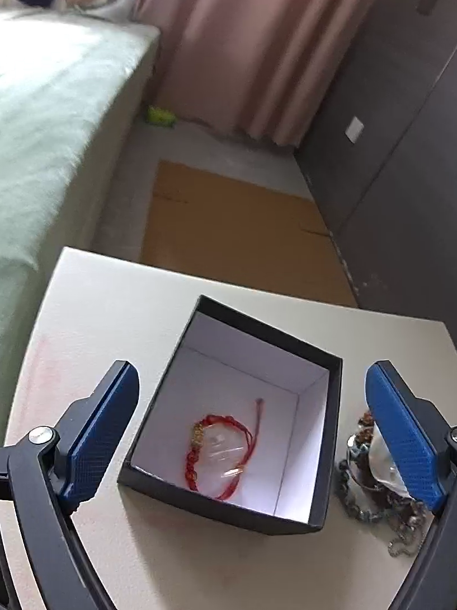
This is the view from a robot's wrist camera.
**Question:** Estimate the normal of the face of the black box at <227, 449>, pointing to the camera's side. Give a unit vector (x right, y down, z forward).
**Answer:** (0.31, -0.62, -0.72)

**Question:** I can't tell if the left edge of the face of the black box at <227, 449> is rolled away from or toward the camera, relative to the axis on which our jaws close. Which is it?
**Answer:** Toward.

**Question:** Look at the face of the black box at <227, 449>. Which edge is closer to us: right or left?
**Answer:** Left.

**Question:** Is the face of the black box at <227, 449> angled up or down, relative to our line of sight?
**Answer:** Up.

